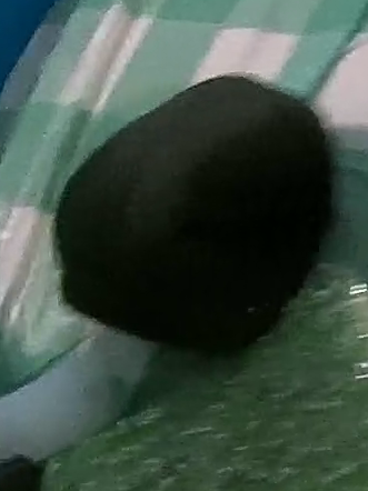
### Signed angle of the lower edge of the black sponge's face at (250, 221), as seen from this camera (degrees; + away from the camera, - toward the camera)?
10

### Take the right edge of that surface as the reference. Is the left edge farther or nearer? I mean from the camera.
Nearer

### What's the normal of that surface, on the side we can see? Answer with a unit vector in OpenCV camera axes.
[0.25, 0.18, -0.95]

